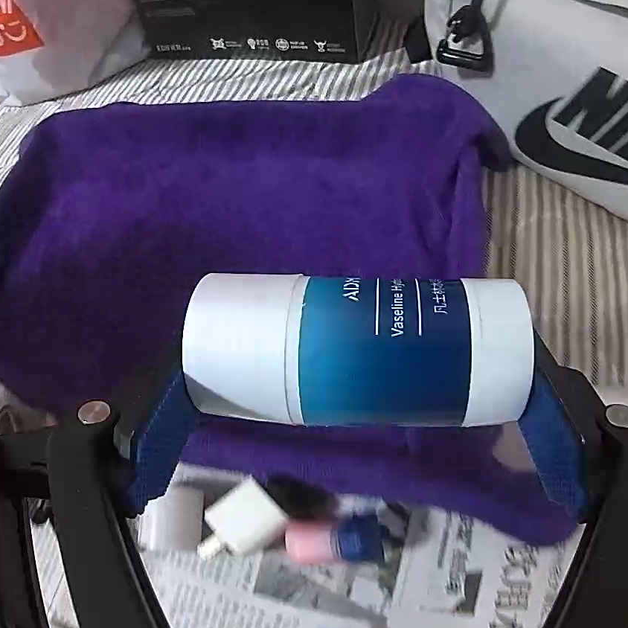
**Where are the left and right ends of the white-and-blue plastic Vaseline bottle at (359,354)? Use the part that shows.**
(182,336) and (535,356)

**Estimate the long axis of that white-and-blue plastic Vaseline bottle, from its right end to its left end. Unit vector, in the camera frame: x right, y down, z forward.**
[-0.99, -0.07, 0.08]

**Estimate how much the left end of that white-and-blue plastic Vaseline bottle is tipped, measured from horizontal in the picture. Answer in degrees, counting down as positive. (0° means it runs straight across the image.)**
-3

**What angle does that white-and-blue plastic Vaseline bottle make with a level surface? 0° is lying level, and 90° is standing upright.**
6°

